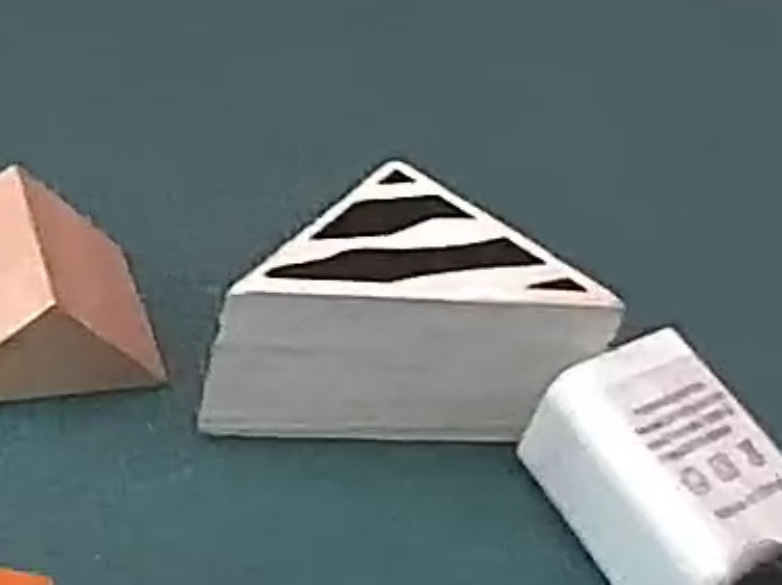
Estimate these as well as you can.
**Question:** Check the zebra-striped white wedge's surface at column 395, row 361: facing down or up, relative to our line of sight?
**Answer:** down

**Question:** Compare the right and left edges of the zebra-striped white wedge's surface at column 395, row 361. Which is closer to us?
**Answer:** left

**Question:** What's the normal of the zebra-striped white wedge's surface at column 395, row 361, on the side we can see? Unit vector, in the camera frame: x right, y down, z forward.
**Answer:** x=0.22, y=0.67, z=-0.71

